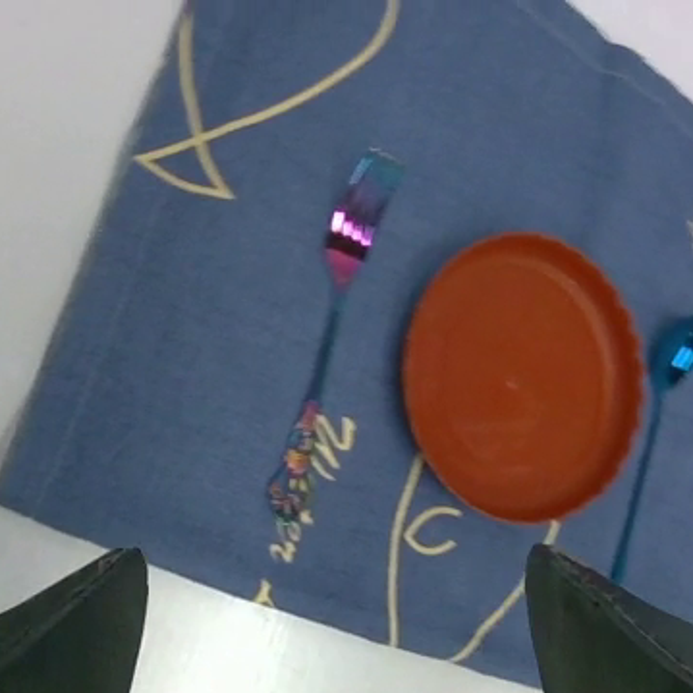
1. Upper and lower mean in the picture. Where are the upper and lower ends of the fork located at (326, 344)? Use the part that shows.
(374, 149) and (281, 527)
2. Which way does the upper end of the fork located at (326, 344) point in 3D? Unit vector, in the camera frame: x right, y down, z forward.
(0.23, -0.95, 0.23)
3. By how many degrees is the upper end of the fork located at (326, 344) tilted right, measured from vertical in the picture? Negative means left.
14
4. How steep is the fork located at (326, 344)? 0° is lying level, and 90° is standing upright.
1 degree
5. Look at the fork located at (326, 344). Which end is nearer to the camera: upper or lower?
the lower end
